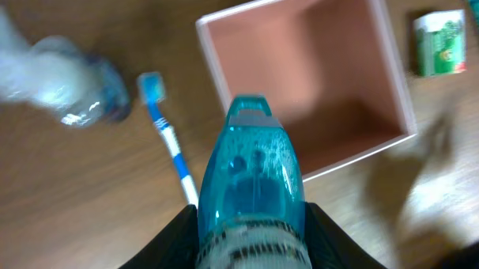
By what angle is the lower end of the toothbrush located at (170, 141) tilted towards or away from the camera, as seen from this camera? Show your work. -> Ends: lower (197, 206); upper (142, 74)
Axis, upper to lower (right, down, forward): [0.35, 0.93, 0.15]
Result: Away from the camera by 5 deg.
